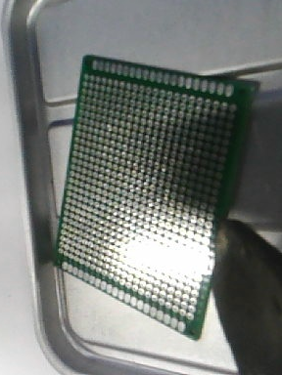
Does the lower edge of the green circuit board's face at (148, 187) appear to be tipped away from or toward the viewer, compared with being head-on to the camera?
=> Away.
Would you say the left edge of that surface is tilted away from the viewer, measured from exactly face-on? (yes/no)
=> Yes.
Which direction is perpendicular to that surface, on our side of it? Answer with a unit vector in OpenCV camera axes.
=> x=-0.52, y=0.16, z=-0.84
